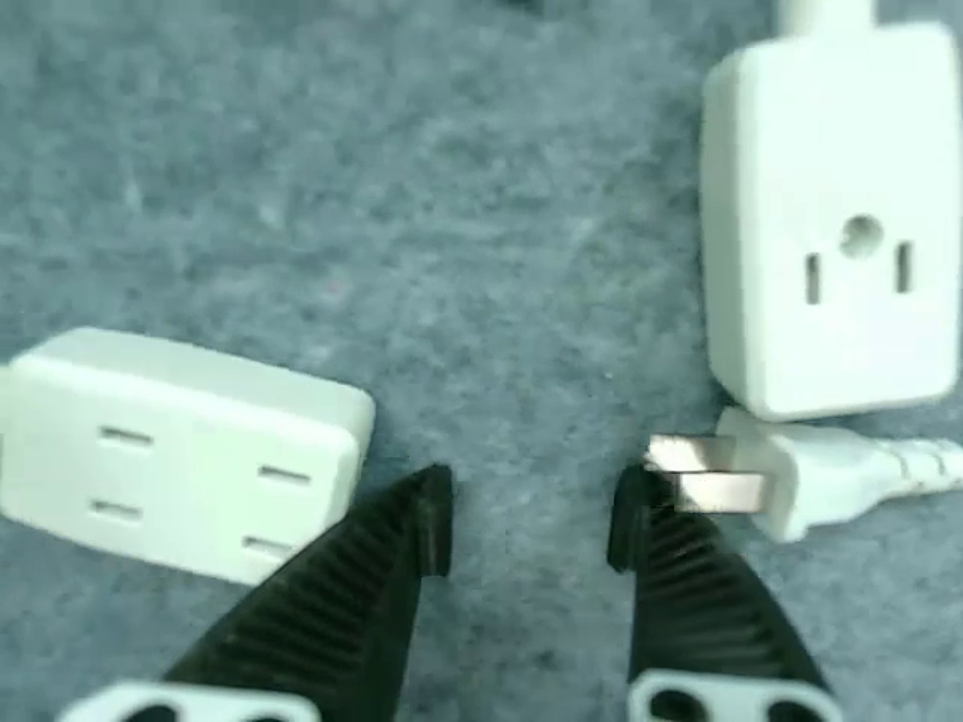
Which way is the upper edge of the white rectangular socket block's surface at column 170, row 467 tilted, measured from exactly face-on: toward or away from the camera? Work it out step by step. Normal (right, down, forward): x=-0.05, y=0.30, z=-0.95
Result: toward
